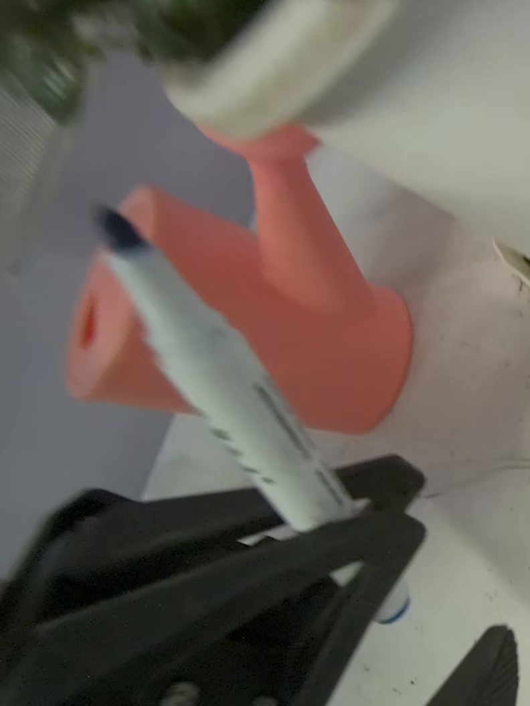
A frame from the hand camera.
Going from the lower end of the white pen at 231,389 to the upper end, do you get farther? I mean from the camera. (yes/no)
no
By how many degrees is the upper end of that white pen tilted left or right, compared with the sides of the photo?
36° left
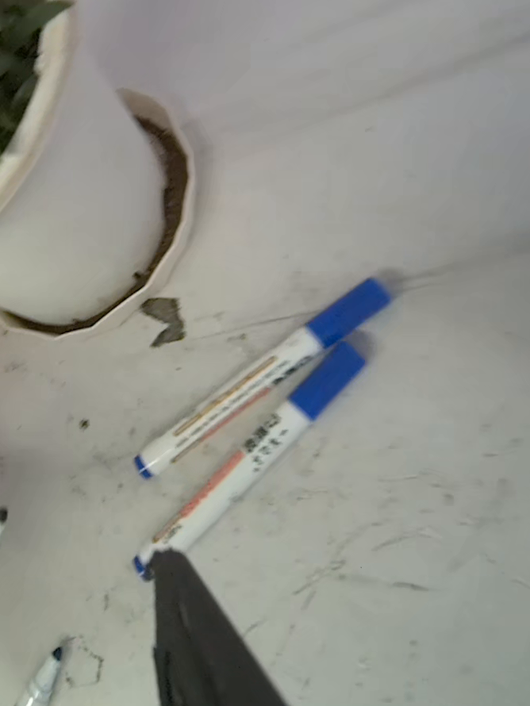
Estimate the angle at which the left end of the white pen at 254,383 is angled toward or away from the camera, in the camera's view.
5° away
